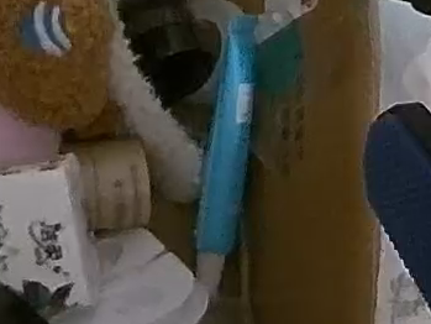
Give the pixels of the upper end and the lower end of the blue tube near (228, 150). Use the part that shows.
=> (243, 14) and (208, 284)
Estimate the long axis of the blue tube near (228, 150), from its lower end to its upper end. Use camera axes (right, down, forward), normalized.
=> x=0.11, y=-0.97, z=-0.22
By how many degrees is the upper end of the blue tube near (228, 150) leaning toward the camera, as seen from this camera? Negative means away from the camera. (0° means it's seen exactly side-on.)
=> 12
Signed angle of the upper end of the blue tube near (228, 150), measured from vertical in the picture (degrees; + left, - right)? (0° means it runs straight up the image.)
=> -7
